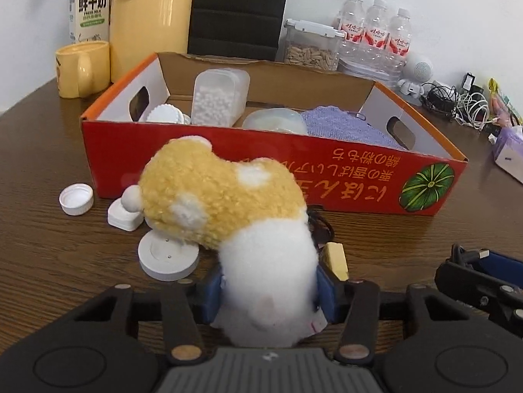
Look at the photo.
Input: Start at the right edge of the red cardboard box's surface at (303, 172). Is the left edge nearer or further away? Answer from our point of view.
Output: nearer
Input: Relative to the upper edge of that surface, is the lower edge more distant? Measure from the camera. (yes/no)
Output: yes
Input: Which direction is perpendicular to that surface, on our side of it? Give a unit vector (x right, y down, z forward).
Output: (0.08, 0.69, -0.72)
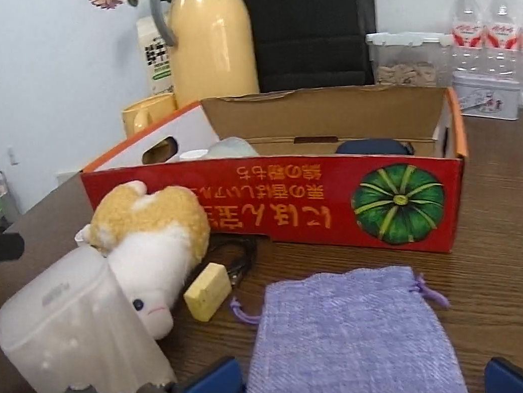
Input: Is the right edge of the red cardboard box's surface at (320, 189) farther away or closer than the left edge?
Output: closer
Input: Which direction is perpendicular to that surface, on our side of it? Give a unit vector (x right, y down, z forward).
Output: (-0.37, 0.51, -0.78)
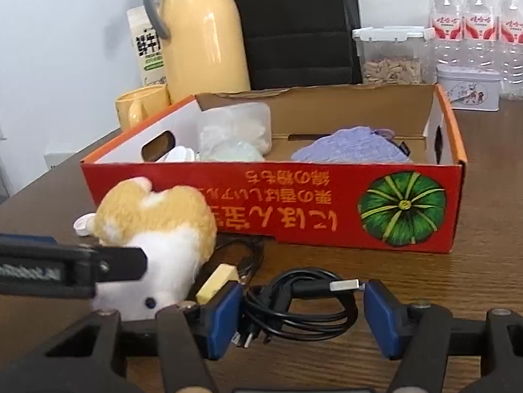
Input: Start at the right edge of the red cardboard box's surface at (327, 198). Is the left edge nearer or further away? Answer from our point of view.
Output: further away
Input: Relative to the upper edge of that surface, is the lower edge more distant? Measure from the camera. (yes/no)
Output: yes
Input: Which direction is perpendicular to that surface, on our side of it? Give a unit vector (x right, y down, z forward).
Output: (-0.33, 0.53, -0.78)
